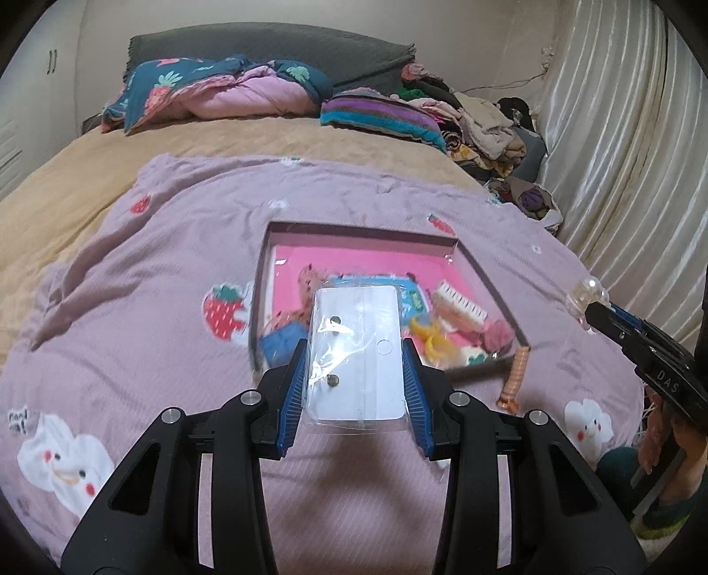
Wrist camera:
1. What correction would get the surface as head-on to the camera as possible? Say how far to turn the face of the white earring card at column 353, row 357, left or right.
turn it right by 2 degrees
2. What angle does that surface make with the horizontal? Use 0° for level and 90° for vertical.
15 degrees
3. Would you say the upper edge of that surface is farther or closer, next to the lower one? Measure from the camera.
farther
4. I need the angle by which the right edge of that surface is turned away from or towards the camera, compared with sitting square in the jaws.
towards by 3 degrees
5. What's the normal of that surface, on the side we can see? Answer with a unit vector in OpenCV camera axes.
x=-0.03, y=-0.62, z=-0.79
